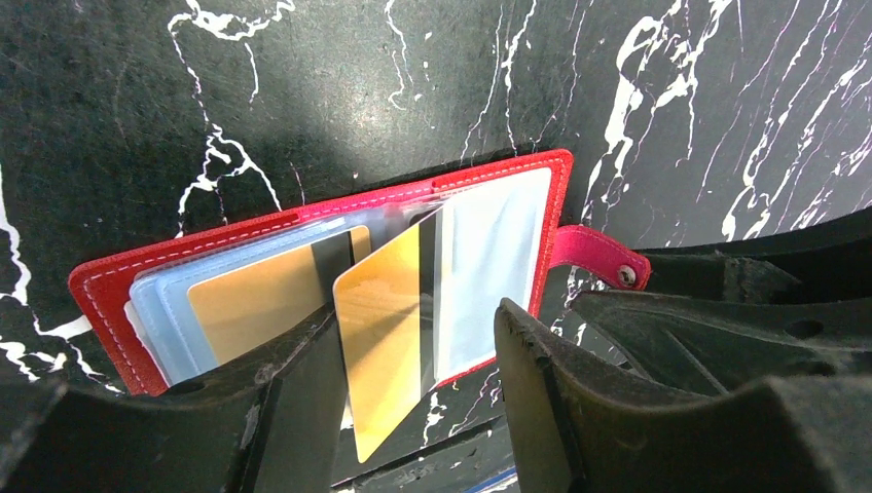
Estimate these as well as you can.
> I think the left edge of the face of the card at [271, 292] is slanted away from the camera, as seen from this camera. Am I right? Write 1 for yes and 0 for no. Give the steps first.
Normal (right, down, forward): x=0.56, y=0.47, z=-0.69
Result: 0
